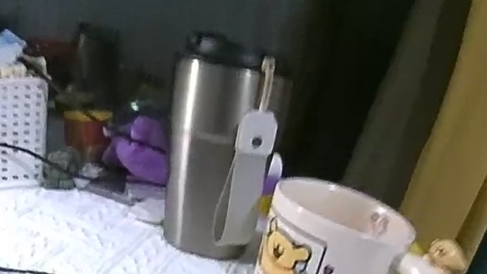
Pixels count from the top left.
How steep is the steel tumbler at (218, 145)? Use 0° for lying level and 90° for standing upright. 84 degrees
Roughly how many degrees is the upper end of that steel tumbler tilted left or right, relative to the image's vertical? right by 5 degrees
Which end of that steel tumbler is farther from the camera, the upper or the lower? the lower end
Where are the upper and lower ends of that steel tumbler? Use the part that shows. (226, 34) and (207, 258)
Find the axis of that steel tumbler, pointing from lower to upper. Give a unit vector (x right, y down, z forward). [0.12, -0.98, -0.16]
